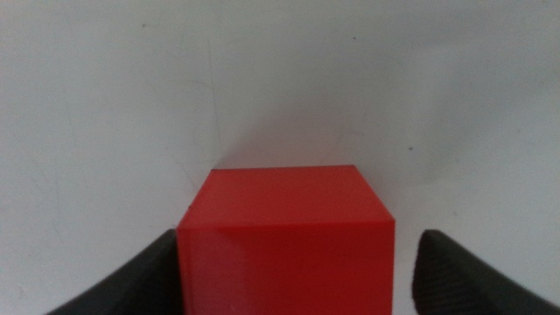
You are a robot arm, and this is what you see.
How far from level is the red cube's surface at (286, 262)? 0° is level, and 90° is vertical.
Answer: 1 degree
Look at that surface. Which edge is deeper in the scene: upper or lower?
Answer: The lower edge
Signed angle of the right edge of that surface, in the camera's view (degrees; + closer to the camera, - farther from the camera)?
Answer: -4
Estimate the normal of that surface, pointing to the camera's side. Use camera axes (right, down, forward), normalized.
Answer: x=0.05, y=0.23, z=-0.97
